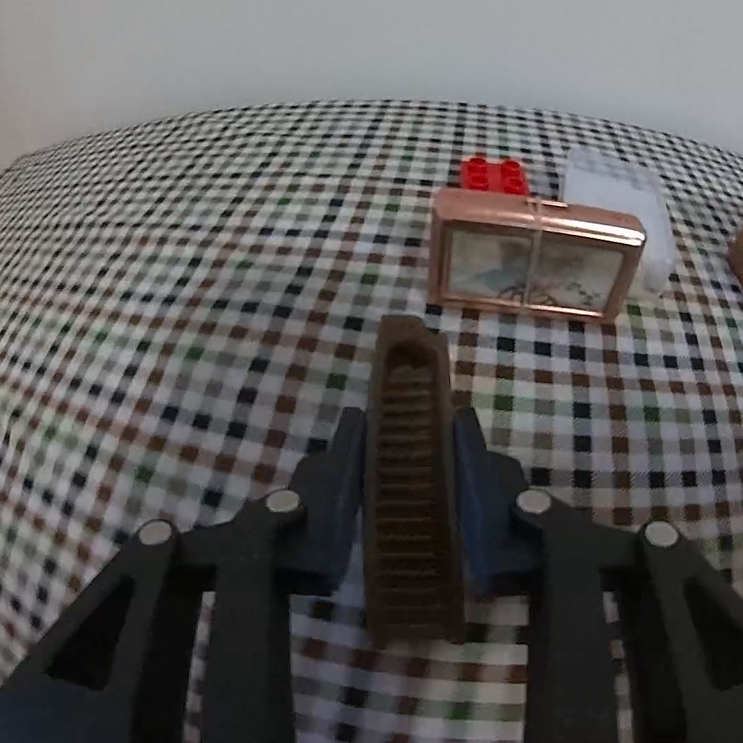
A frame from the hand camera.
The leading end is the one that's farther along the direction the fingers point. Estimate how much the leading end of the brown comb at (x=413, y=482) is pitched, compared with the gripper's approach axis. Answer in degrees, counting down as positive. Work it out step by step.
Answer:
Ends: upper (x=409, y=315); lower (x=416, y=645)
Axis, lower to upper (right, down, forward): [0.03, -0.88, 0.47]
Fingers: [0.07, -0.41, 0.91]
Result: -38
